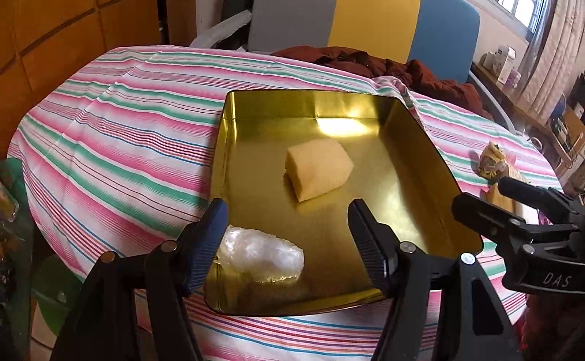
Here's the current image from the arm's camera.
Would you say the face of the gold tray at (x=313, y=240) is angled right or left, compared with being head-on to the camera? Right
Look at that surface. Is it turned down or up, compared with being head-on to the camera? Up
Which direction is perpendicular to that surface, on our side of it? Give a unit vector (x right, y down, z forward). x=0.12, y=-0.58, z=-0.81
